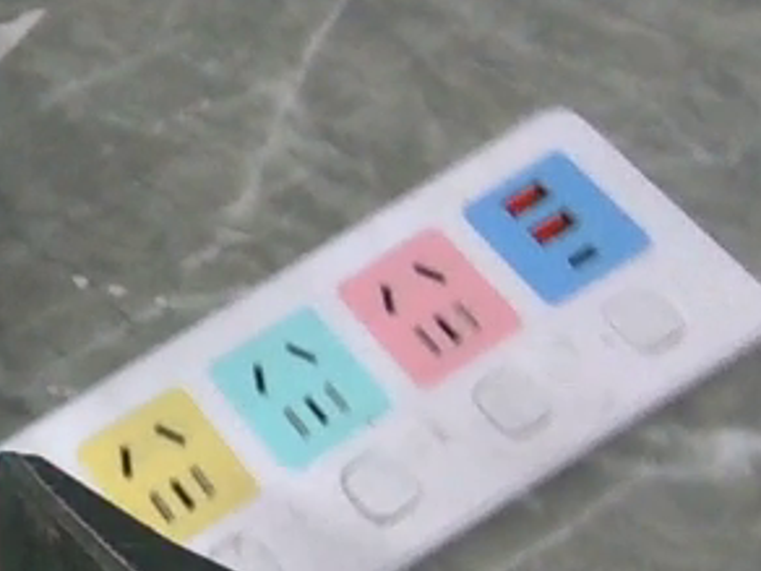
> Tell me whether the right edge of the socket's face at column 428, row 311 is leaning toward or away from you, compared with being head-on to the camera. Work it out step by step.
Normal (right, down, forward): (0.32, -0.38, -0.87)
Result: Away
